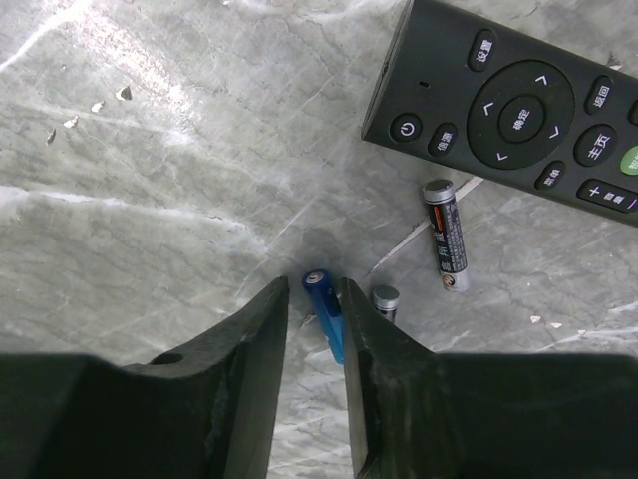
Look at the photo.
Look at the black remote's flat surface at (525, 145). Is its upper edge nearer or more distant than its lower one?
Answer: Nearer.
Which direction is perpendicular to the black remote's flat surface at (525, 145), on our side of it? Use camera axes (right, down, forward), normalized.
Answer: (0.01, 0.46, -0.89)
